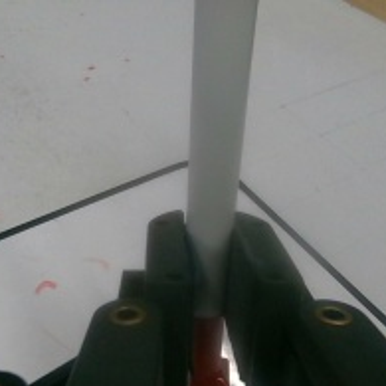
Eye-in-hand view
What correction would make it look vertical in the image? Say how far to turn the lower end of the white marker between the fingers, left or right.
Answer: turn it right by 4°
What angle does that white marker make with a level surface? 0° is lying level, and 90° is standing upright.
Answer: 66°
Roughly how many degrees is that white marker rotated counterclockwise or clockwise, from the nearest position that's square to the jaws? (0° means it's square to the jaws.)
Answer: 0°
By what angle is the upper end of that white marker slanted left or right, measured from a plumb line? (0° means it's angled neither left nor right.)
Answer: left by 9°
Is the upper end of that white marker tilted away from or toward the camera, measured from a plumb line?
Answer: away
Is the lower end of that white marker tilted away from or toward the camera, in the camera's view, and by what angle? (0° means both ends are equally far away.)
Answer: away by 19°
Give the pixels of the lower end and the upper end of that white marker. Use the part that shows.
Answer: [206, 316] and [226, 0]
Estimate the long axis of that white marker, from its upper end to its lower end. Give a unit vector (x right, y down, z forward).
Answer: [-0.04, 0.94, 0.34]
